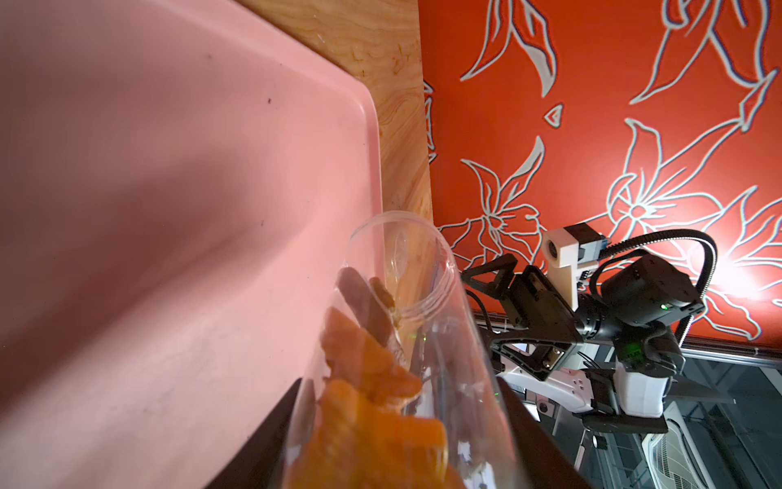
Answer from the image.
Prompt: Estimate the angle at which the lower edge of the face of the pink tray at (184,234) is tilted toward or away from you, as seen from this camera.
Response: Away by 3 degrees.

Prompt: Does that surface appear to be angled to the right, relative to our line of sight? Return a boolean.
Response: True

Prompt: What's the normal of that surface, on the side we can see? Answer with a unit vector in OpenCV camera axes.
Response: [0.95, 0.05, -0.31]

